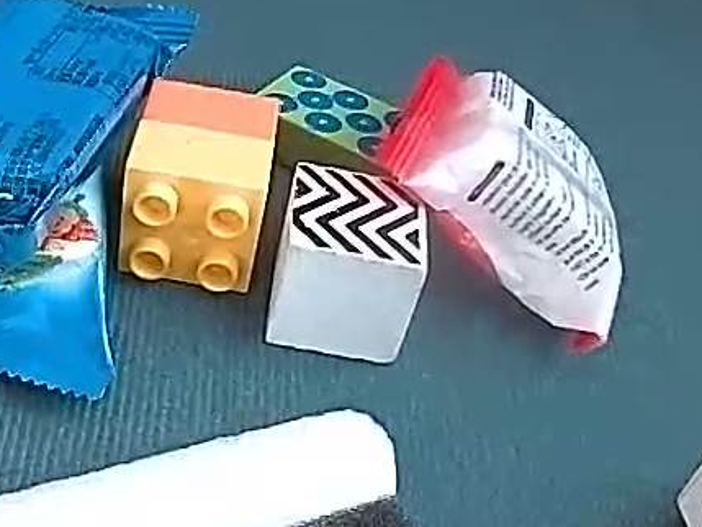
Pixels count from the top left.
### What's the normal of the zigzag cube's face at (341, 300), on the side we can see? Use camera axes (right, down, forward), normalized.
(0.00, 0.63, -0.77)

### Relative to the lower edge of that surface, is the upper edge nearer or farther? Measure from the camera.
nearer

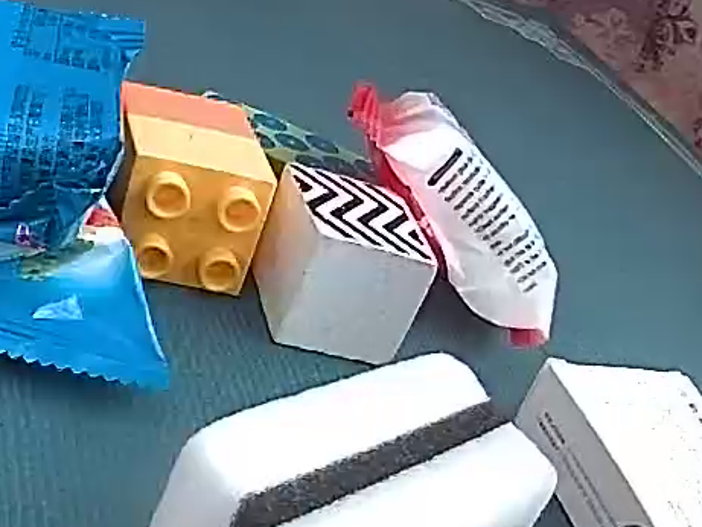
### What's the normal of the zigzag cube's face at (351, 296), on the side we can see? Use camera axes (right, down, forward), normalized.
(0.28, 0.55, -0.78)

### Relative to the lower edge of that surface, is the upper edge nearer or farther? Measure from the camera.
nearer

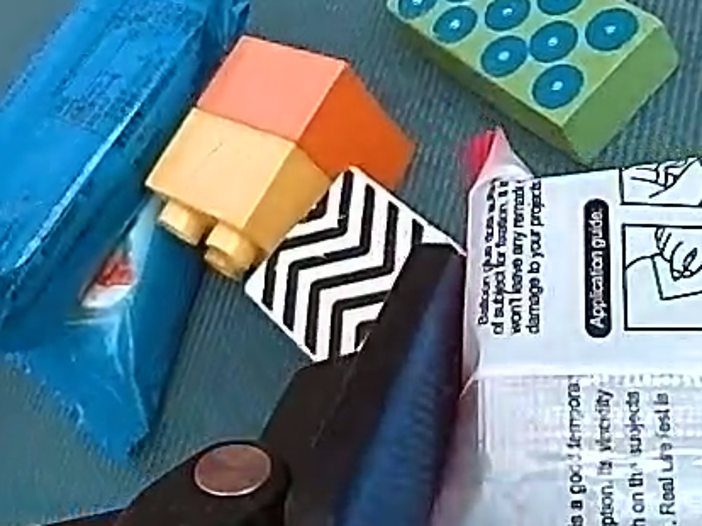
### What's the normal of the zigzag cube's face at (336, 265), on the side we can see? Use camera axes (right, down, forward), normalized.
(-0.50, -0.41, -0.76)

